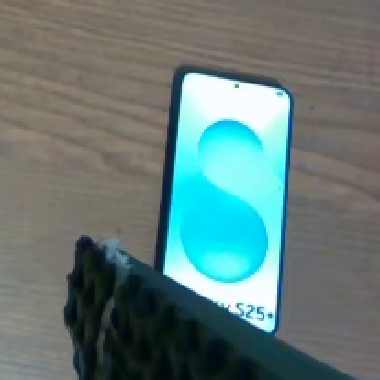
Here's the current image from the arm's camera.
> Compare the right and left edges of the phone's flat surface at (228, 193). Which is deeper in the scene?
the right edge
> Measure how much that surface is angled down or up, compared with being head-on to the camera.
down by 1 degree
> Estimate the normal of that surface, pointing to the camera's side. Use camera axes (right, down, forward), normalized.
[0.54, 0.02, -0.84]
